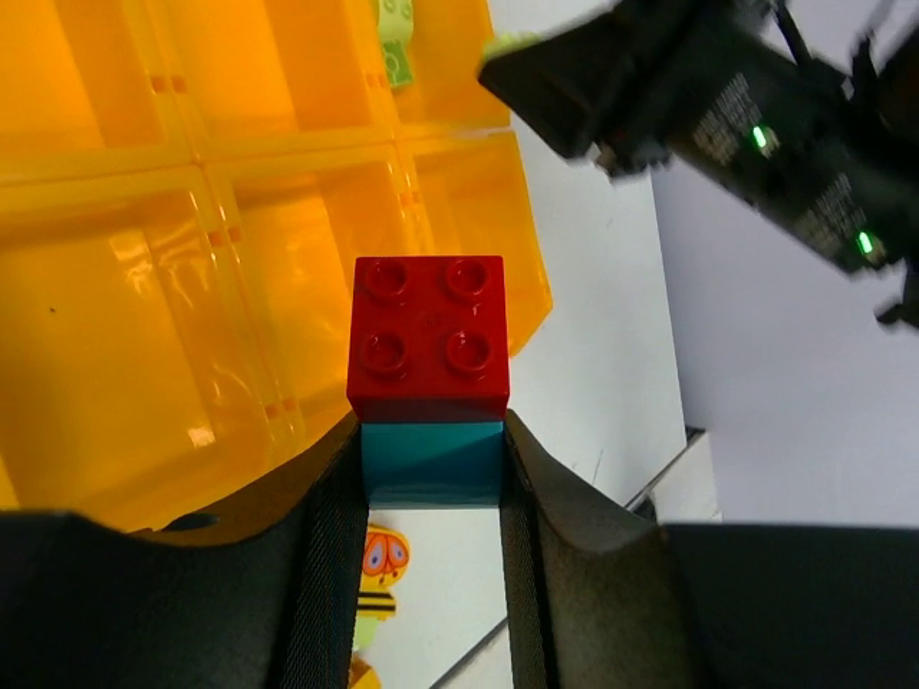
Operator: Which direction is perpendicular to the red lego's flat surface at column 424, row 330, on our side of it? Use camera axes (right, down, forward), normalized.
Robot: [0.01, -0.36, -0.93]
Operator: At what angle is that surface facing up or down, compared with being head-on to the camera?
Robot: 23 degrees up
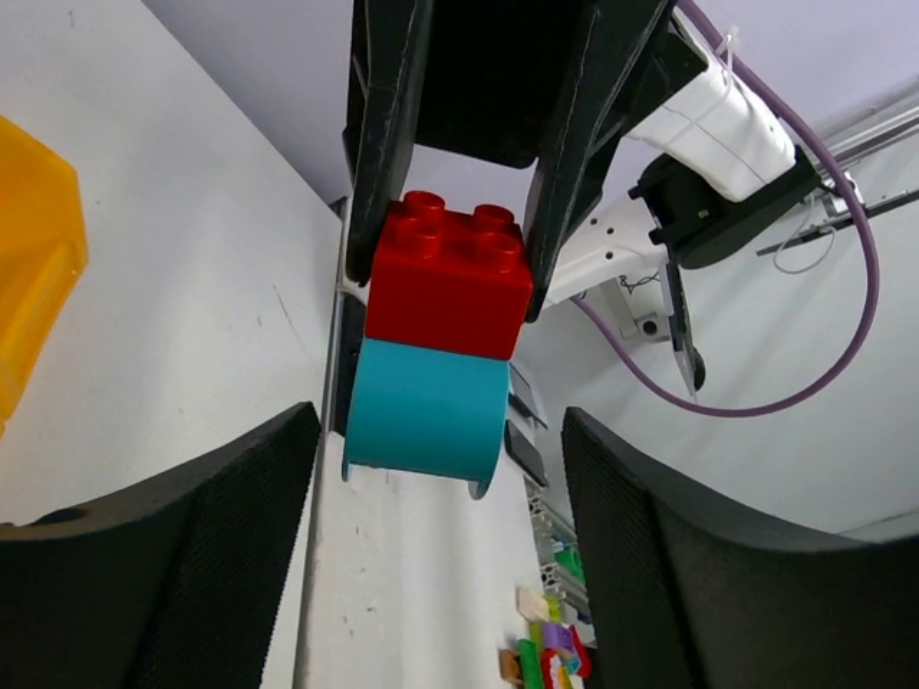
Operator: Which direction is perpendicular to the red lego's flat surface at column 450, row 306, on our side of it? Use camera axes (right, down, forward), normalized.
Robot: [-0.02, 0.60, -0.80]
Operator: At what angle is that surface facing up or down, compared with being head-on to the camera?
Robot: 33 degrees down
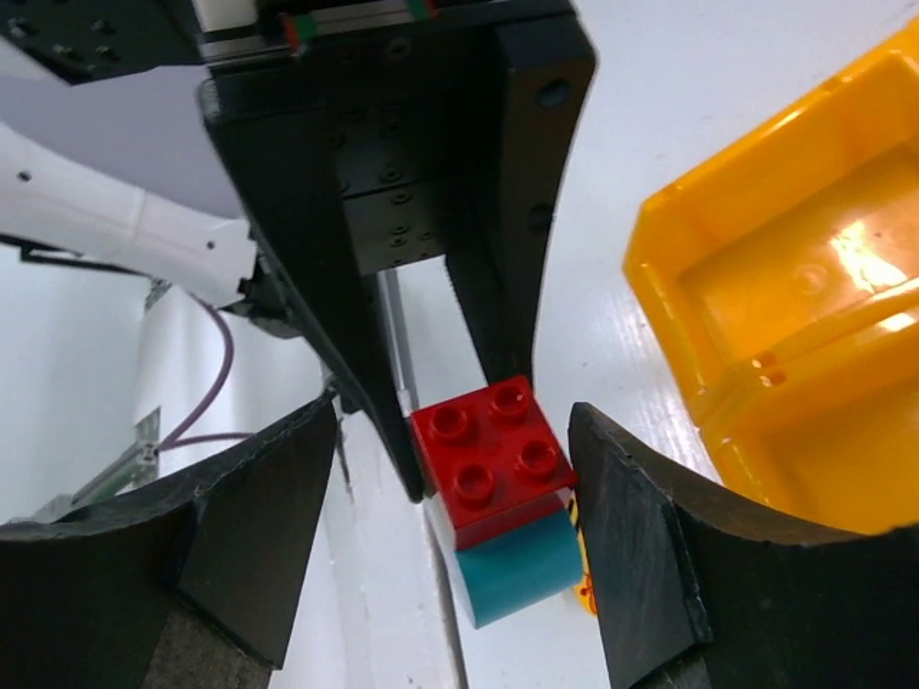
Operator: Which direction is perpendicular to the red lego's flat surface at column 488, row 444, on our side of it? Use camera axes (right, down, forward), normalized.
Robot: [0.00, -0.54, -0.84]
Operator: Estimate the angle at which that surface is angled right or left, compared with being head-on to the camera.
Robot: 3 degrees right
